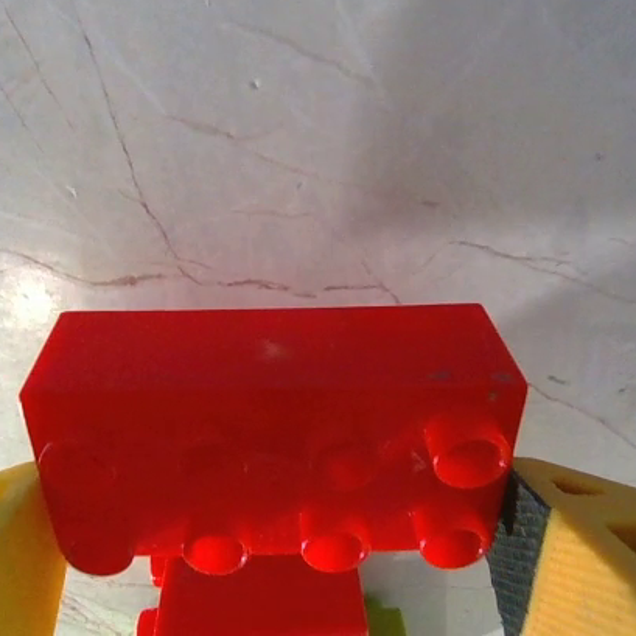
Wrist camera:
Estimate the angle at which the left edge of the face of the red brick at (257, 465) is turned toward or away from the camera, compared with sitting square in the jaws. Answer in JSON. {"direction": "toward", "degrees": 1}
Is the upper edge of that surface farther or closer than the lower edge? Closer.
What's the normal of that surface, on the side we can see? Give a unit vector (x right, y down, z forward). x=0.08, y=0.41, z=-0.91
